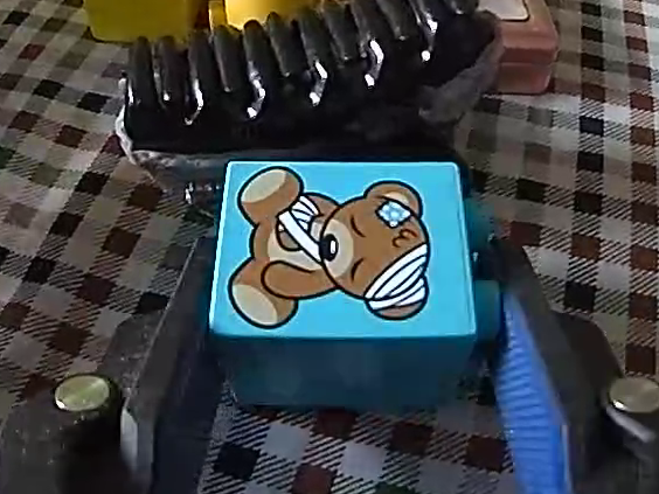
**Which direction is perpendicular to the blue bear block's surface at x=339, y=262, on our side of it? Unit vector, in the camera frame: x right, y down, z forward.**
[-0.02, -0.53, -0.85]

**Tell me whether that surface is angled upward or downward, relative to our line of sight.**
up

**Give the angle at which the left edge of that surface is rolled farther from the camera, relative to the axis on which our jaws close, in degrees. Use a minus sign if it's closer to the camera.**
0

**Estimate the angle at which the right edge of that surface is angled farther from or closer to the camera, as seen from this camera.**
closer by 1°

